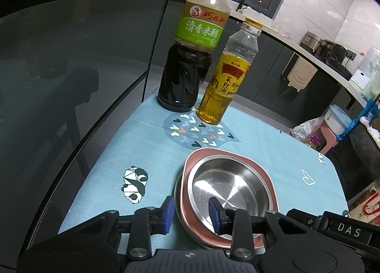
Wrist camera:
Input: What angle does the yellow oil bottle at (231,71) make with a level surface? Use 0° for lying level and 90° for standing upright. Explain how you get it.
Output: Ends: upper (255,21); lower (206,123)
Axis, lower to upper (right, down, forward): x=0.32, y=-0.73, z=-0.60
Up: x=0.30, y=-0.69, z=-0.66
Result: 86 degrees
